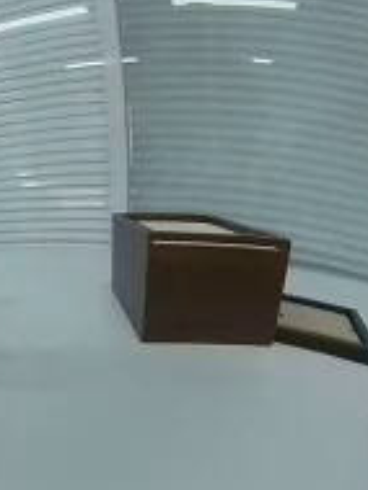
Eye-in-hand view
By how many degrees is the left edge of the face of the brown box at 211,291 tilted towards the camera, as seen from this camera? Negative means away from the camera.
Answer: 19
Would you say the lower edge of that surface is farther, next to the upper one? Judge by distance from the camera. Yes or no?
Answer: Yes
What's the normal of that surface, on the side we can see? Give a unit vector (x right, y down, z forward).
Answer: [0.28, 0.14, -0.95]
